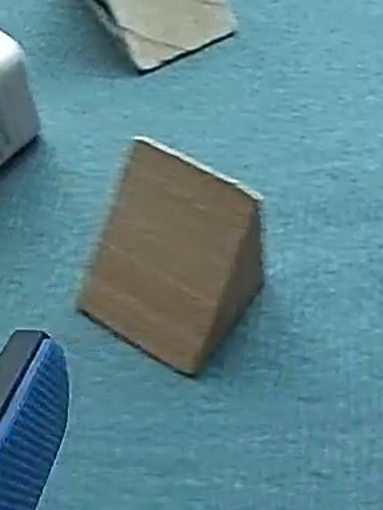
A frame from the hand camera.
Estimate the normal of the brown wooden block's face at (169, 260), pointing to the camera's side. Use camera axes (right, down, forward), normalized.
[-0.50, 0.11, -0.86]
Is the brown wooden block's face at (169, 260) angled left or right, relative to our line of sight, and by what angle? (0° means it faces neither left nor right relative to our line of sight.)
32 degrees left
